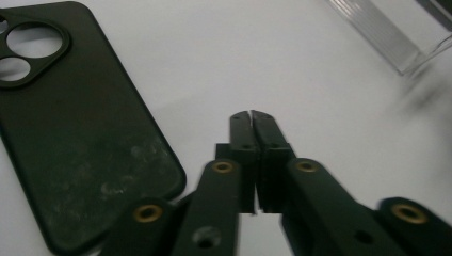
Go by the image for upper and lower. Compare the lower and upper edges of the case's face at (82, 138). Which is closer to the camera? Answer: lower
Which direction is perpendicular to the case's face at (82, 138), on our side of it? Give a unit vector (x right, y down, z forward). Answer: [0.31, -0.39, -0.86]
